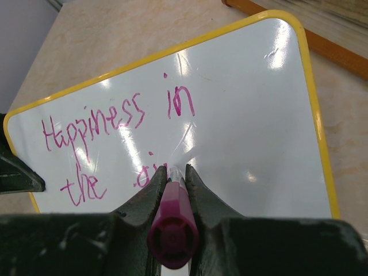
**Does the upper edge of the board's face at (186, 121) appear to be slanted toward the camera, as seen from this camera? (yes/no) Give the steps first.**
Normal (right, down, forward): [-0.33, 0.21, -0.92]
Result: Yes

